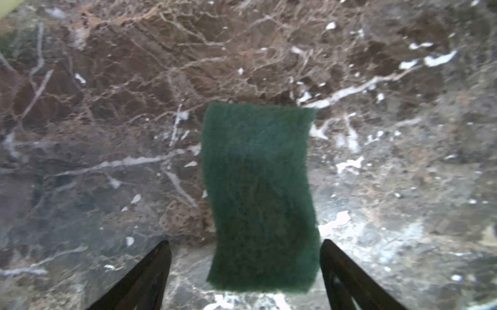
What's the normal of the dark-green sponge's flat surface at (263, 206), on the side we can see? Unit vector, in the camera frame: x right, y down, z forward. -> (0.01, 0.05, -1.00)
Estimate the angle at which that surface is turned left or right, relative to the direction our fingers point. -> 2° left
